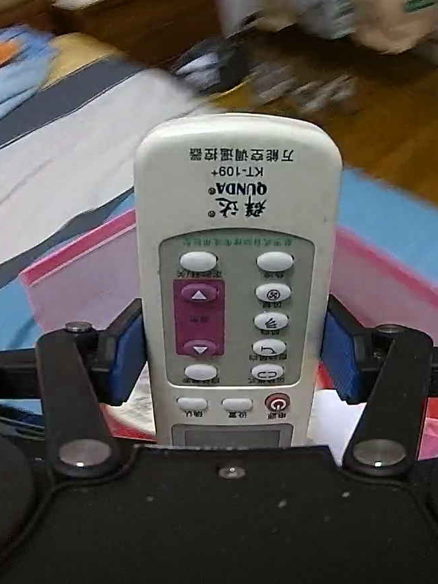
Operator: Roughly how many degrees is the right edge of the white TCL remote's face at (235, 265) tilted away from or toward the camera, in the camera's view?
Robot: 2° away.
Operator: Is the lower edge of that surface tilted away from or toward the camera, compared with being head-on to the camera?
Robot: Away.
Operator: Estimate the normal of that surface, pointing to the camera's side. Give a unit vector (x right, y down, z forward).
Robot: [0.00, 0.45, -0.89]
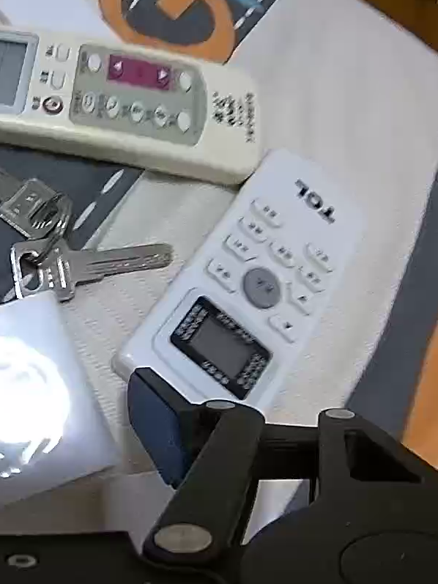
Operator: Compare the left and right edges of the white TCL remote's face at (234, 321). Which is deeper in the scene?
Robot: Right.
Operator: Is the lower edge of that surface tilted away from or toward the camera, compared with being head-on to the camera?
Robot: Toward.
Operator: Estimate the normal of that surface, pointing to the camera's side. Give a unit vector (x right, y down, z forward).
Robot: [0.37, -0.36, -0.86]
